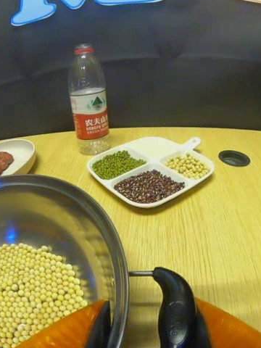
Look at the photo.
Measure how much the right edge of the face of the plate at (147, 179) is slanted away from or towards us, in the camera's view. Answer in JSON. {"direction": "towards", "degrees": 6}
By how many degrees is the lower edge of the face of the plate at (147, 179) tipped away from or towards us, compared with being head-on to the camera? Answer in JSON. {"direction": "towards", "degrees": 53}
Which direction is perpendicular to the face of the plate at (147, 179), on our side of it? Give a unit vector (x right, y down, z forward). (-0.11, -0.81, -0.57)
